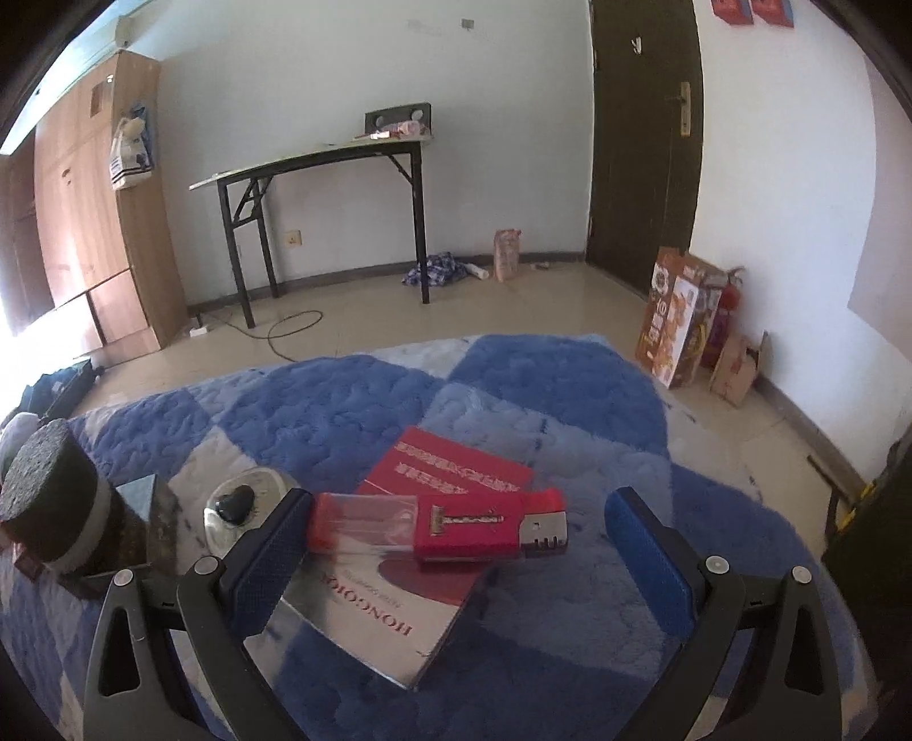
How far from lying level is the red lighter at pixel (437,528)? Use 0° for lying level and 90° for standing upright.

6 degrees.

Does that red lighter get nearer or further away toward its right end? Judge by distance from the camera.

Nearer.

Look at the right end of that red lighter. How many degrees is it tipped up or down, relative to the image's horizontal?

1 degree down.

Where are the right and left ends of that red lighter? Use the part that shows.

(567,525) and (308,519)

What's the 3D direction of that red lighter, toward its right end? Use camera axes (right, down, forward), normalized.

x=0.98, y=-0.07, z=-0.17

